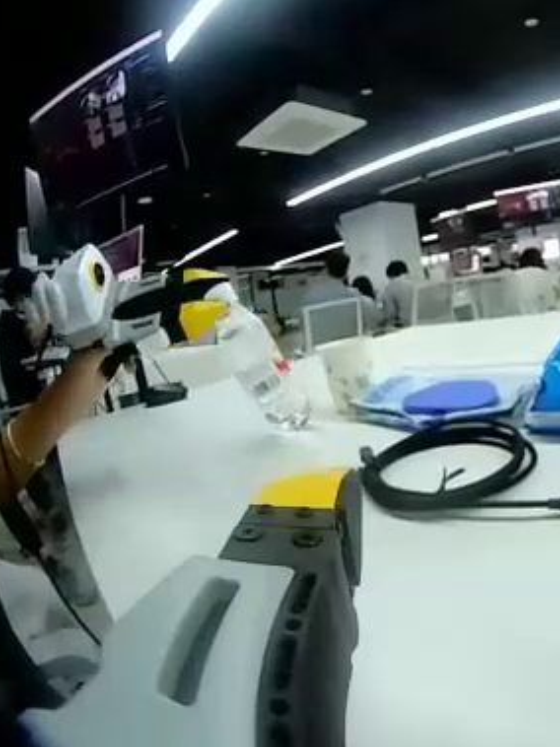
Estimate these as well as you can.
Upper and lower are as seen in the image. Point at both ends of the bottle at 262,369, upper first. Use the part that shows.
228,308 and 300,428

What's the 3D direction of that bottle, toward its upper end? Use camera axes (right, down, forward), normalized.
x=-0.46, y=-0.75, z=-0.48

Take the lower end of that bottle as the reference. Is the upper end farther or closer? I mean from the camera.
closer

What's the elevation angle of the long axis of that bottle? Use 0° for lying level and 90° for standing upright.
62°

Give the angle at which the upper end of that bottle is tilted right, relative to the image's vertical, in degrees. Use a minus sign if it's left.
-31

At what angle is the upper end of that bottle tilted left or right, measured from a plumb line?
left by 19°

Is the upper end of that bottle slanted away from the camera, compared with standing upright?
no

